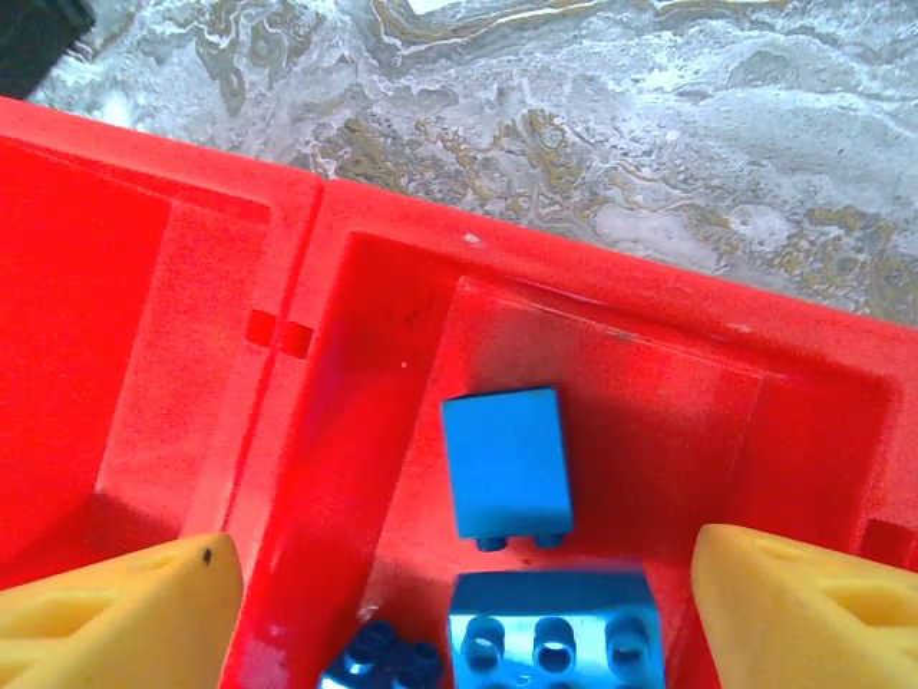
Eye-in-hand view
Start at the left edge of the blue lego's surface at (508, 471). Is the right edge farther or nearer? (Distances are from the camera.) Nearer.
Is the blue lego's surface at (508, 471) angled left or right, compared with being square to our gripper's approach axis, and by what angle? 15 degrees left.
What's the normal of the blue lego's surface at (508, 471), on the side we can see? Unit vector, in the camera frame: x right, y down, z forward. x=-0.24, y=0.00, z=-0.97
